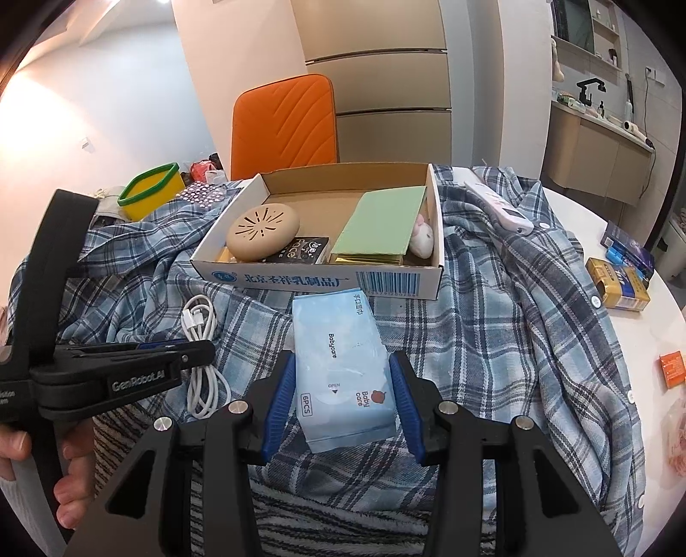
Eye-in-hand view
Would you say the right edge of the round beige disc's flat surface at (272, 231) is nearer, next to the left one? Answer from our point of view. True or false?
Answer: true
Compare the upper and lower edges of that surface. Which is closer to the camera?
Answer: lower
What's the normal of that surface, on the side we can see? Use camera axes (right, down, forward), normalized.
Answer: x=-0.16, y=-0.65, z=-0.75
